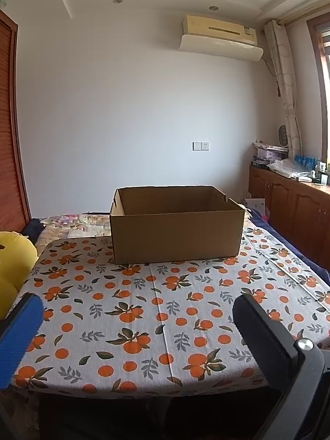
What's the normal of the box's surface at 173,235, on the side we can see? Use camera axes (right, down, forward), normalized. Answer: (0.15, 0.41, -0.90)
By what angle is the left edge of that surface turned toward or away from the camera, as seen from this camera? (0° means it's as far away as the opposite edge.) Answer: toward the camera by 12 degrees
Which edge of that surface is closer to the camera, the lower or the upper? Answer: the upper edge
